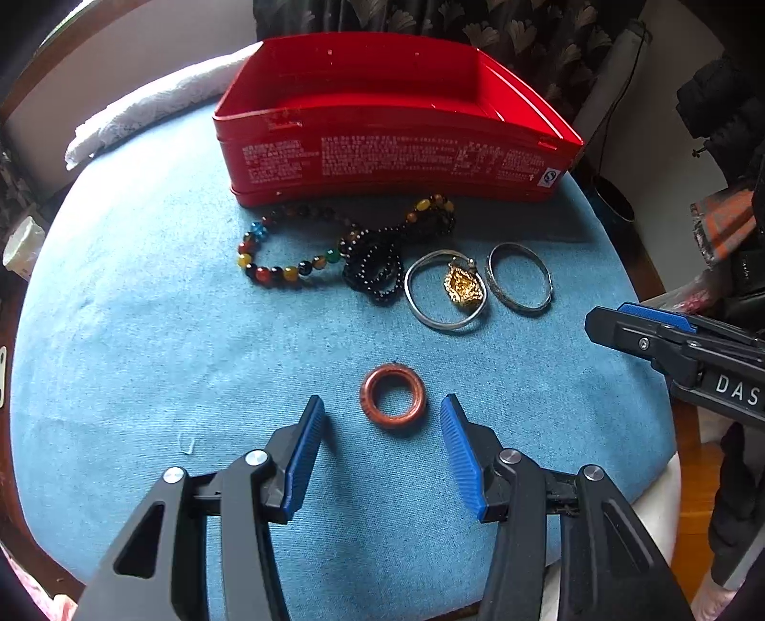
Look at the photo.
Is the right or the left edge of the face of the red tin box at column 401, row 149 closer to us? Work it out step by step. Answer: Normal (right, down, forward): x=0.17, y=0.89, z=-0.43
Result: Left.
